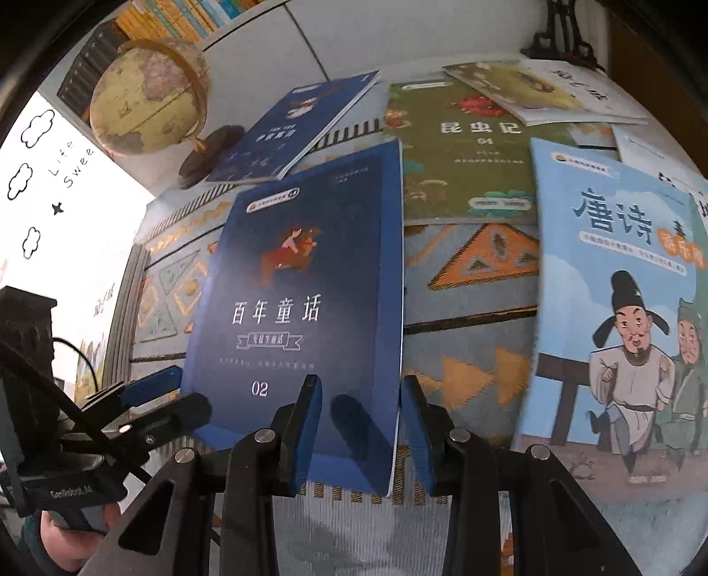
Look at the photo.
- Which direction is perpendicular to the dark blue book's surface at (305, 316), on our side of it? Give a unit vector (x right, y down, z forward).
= (-0.37, -0.42, -0.83)
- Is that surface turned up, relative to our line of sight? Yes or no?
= Yes
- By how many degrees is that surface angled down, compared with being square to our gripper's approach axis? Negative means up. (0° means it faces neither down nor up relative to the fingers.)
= -36
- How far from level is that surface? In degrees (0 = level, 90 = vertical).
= 1°
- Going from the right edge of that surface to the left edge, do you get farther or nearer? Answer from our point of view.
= Farther
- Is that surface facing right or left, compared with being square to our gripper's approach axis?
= Left
